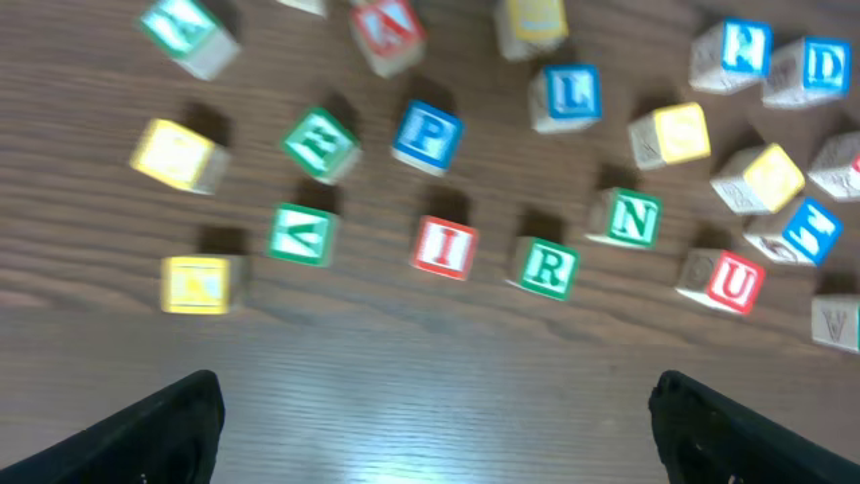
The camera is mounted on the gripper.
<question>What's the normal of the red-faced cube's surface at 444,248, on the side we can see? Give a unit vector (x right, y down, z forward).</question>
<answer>x=0.06, y=0.03, z=-1.00</answer>
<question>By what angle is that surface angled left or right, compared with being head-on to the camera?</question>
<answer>5° right</answer>
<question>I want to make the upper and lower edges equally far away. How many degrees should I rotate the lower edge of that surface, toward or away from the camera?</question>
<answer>turn it 3° toward the camera</answer>
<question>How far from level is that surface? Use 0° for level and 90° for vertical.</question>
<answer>1°</answer>
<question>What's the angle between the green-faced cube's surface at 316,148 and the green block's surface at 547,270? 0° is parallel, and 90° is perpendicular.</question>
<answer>2°</answer>
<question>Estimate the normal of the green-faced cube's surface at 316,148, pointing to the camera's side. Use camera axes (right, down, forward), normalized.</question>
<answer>x=0.07, y=0.02, z=-1.00</answer>
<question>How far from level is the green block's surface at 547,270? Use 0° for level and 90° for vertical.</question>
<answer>2°</answer>
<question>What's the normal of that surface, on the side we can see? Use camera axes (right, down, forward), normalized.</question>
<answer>x=0.04, y=0.03, z=-1.00</answer>
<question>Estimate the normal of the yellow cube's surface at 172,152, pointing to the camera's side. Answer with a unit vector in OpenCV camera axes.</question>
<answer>x=0.09, y=0.05, z=-1.00</answer>
